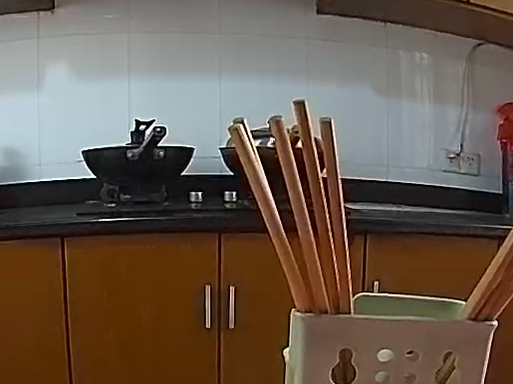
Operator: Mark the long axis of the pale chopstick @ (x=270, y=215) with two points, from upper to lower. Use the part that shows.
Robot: (x=234, y=120) and (x=305, y=312)
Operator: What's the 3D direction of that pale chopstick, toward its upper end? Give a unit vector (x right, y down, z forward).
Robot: (-0.33, -0.89, -0.32)
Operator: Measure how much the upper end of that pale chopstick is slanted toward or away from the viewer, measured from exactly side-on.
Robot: toward by 22 degrees
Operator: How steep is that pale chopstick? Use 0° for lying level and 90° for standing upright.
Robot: 62 degrees
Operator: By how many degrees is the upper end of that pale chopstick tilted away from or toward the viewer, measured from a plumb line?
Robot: toward by 20 degrees
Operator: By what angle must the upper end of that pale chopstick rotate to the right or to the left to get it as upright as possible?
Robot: turn it right by 21 degrees
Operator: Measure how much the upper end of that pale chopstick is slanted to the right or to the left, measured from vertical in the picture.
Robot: left by 20 degrees
